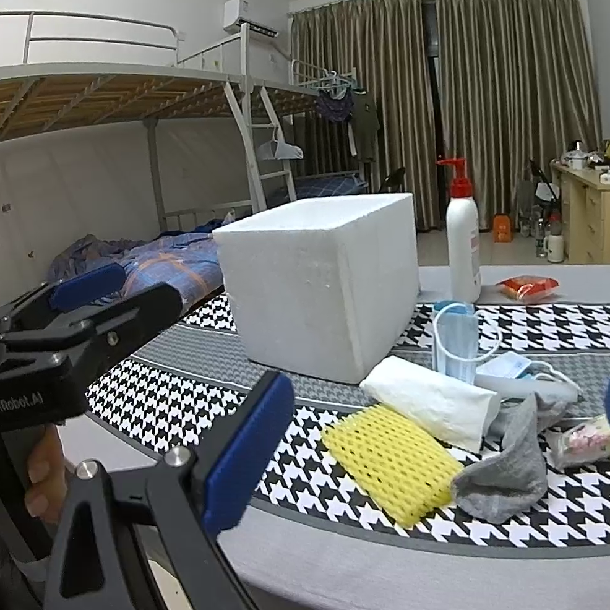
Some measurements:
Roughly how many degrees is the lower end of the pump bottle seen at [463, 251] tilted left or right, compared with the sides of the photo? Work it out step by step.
Ends: lower [465, 303]; upper [461, 198]
Result: Right by 2 degrees
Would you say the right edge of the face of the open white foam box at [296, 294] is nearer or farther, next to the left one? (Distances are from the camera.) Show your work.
Normal (right, down, forward): x=-0.58, y=0.40, z=-0.70
Result: Nearer
